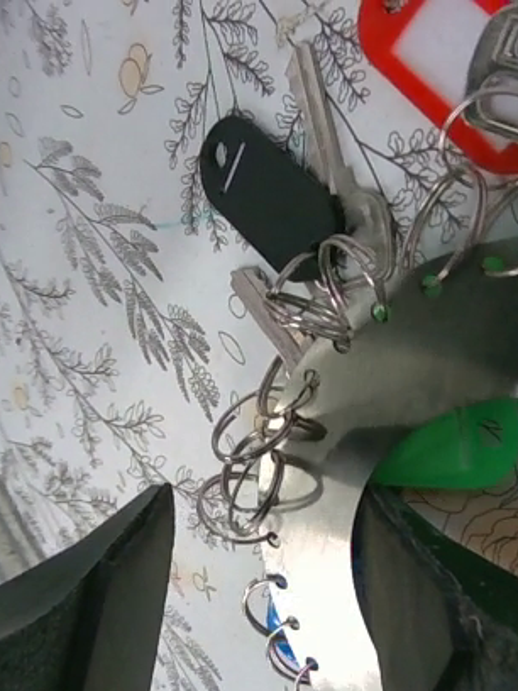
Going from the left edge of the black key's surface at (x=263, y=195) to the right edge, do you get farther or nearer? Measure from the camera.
Nearer
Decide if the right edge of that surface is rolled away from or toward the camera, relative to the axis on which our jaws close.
Toward
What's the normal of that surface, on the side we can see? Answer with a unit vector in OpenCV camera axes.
x=-0.73, y=0.08, z=-0.68
